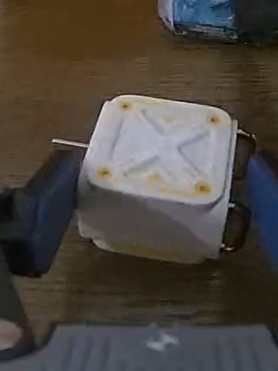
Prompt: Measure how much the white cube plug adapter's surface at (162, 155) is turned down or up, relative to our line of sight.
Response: Up by 37°.

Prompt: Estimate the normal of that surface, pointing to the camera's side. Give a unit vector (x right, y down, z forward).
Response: [-0.02, -0.56, -0.83]

